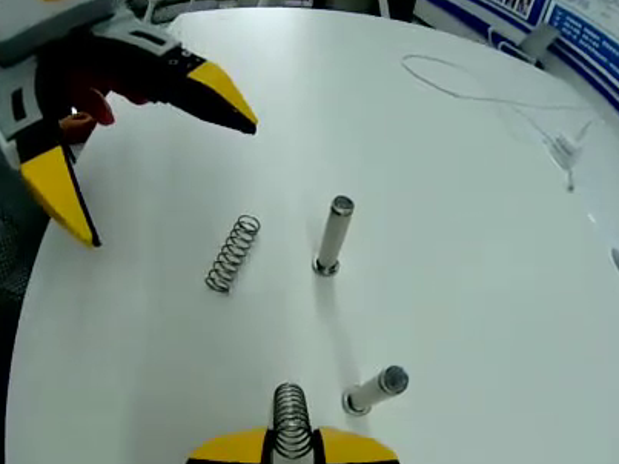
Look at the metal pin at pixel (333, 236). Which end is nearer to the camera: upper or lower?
Upper.
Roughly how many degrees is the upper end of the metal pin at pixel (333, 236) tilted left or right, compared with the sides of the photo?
17 degrees right.
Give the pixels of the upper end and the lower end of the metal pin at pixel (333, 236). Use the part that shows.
(345, 196) and (322, 275)
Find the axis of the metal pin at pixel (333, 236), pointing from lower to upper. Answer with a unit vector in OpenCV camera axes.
x=0.12, y=-0.61, z=-0.79
